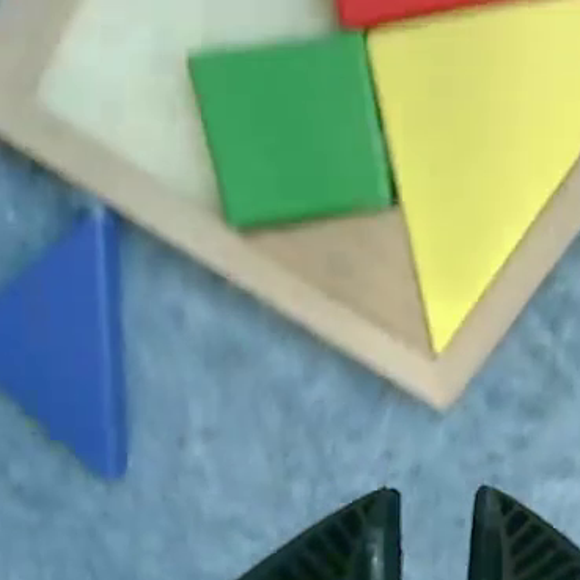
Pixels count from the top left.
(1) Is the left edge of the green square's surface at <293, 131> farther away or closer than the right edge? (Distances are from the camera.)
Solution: farther away
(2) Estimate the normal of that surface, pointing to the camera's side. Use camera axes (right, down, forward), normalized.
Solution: [-0.20, 0.19, -0.96]
